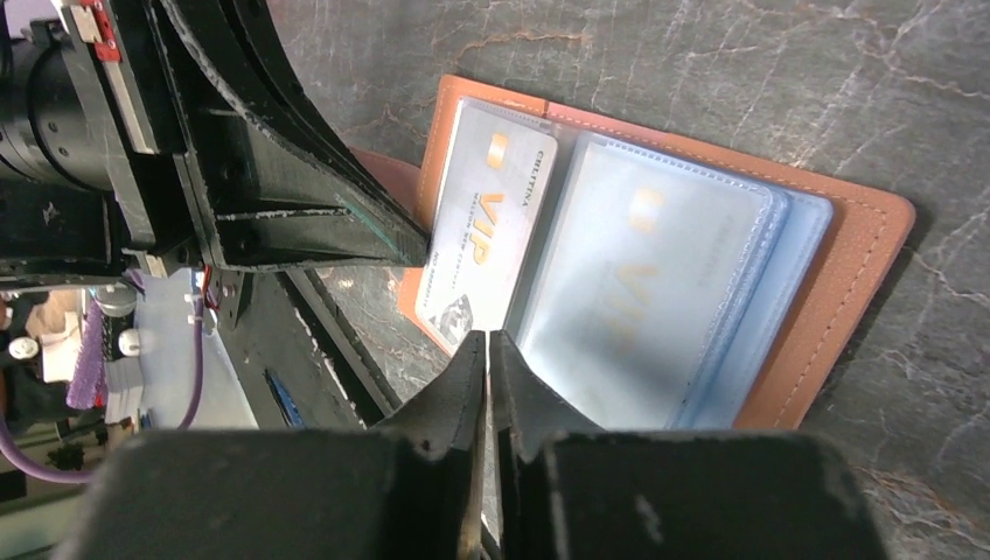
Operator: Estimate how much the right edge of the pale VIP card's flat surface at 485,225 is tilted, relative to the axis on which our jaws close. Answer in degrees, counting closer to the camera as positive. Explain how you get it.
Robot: Normal (right, down, forward): [-0.78, 0.01, -0.62]
Line between the fingertips: [1.00, 0.00, 0.00]
Result: 51
